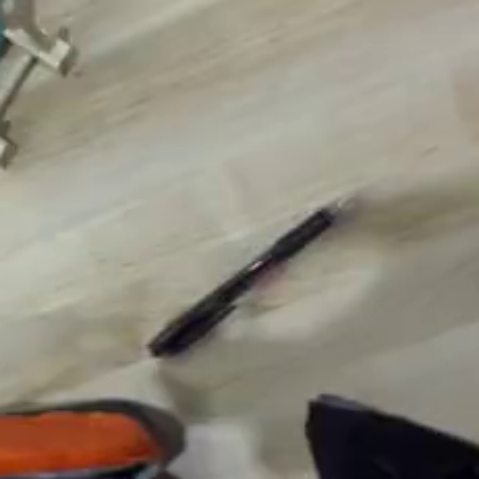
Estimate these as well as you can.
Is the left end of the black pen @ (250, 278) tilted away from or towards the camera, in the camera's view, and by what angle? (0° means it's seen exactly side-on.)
Away from the camera by 2°
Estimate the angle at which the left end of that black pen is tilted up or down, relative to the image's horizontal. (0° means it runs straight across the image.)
Down by 40°
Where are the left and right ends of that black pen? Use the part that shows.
(154, 356) and (351, 194)
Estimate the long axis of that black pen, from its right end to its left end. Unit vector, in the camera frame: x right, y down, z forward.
[-0.77, 0.64, 0.01]
